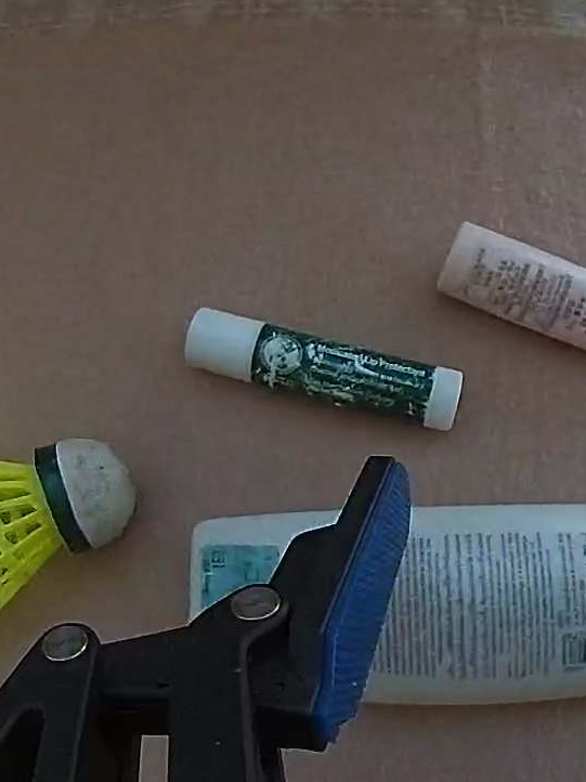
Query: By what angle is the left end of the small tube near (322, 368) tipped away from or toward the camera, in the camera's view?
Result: Away by 8°.
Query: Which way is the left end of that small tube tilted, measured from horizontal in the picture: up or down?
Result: Up.
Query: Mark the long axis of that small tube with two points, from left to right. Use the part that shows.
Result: (187, 331) and (458, 402)
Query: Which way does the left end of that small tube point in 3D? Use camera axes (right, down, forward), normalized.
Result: (-0.96, -0.24, 0.16)
